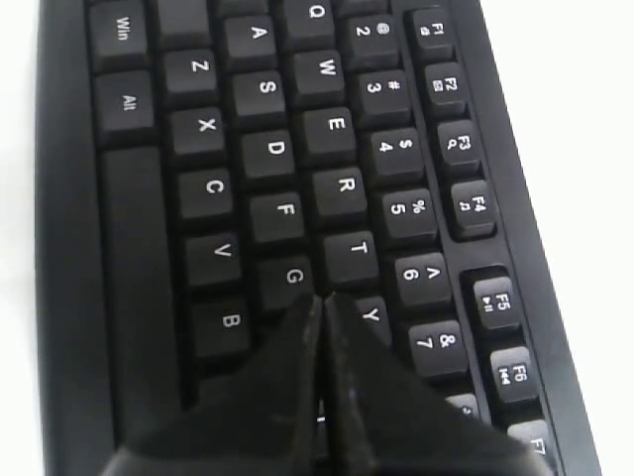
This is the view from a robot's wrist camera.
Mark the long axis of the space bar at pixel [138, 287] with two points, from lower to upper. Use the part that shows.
[151, 435] and [126, 148]
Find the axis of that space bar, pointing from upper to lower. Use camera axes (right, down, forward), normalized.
x=0.16, y=0.97, z=-0.16
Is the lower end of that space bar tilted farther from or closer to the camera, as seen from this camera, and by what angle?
7 degrees closer to the camera.
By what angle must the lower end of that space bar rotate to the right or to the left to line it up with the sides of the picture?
Turn it 5 degrees to the left.
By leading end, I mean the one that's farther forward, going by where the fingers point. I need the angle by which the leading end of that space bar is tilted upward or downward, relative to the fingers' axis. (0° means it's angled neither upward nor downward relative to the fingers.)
58 degrees upward.
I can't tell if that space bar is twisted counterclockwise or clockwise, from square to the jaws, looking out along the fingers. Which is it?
Counterclockwise.
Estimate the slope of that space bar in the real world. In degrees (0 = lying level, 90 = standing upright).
0 degrees.
